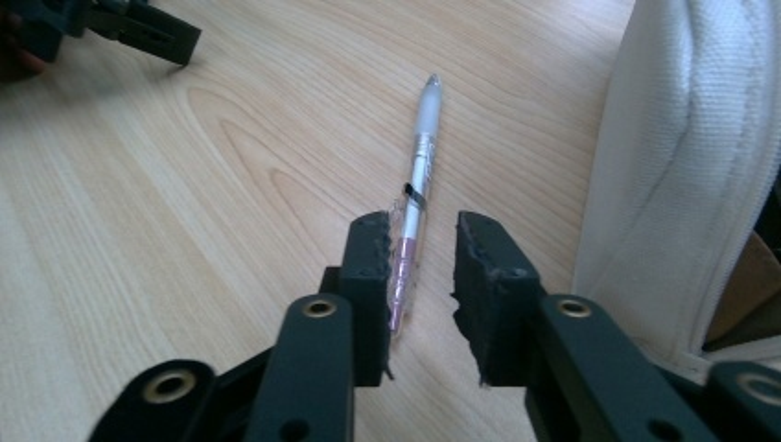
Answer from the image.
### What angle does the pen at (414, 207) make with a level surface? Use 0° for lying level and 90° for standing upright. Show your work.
Ends: upper (435, 74); lower (394, 336)
Axis, lower to upper (right, down, forward): (0.16, -0.81, 0.56)
Up: (-0.03, -0.58, -0.81)
Result: 1°.

